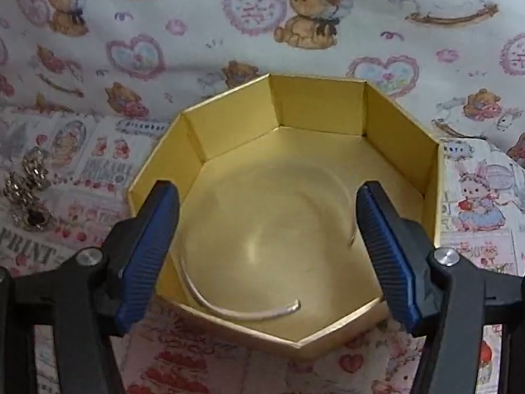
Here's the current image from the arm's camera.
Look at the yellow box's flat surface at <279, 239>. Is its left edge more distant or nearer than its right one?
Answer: more distant
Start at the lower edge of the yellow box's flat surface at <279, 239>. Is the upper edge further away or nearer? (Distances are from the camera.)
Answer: further away
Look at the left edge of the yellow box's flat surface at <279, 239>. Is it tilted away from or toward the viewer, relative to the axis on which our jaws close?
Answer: away from the viewer
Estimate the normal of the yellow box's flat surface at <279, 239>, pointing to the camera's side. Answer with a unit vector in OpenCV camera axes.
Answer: [-0.18, -0.52, -0.84]
